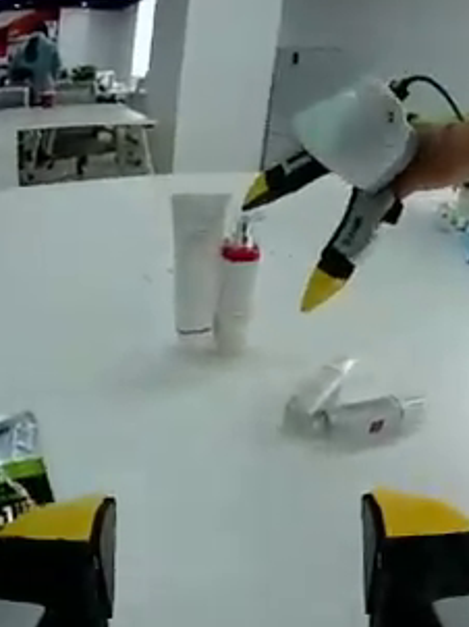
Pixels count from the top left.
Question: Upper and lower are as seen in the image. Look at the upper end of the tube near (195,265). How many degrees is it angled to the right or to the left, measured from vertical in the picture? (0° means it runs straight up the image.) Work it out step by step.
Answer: Ends: upper (198,193); lower (194,337)
Result: 2° to the right

